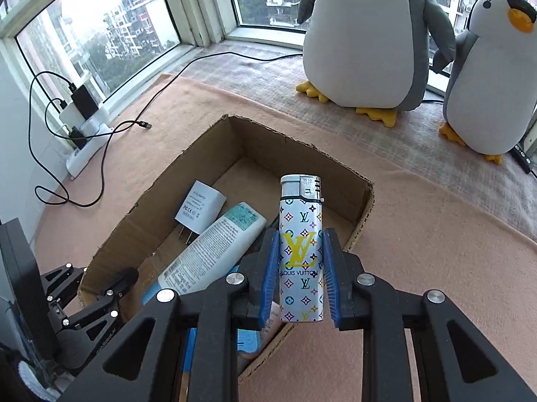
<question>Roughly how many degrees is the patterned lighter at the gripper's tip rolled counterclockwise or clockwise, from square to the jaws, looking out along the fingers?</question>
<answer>CCW by 1 deg.</answer>
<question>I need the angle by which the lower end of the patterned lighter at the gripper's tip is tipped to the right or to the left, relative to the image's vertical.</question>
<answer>Right by 1 deg.</answer>
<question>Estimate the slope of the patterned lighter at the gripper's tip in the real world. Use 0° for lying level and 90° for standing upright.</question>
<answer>12 deg.</answer>
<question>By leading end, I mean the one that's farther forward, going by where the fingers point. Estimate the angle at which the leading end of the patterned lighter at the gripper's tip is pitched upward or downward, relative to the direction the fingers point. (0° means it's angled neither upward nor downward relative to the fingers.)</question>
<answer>Up by 54 deg.</answer>
